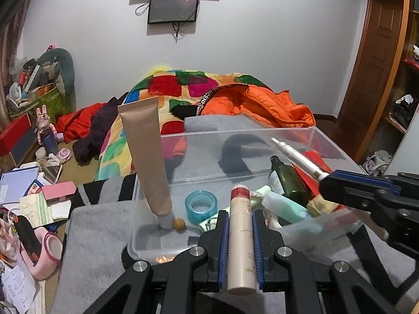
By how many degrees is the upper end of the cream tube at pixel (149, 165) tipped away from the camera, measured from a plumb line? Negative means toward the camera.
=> 5
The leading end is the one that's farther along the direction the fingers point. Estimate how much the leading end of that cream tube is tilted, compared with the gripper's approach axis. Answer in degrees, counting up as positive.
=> -71
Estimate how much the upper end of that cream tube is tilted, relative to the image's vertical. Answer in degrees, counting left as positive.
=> 14
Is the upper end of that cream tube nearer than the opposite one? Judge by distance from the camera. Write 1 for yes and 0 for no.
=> 1
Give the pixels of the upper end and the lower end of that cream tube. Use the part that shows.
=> (138, 100) and (169, 228)
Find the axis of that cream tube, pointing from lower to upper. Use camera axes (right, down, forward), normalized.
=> x=-0.04, y=-0.86, z=-0.51
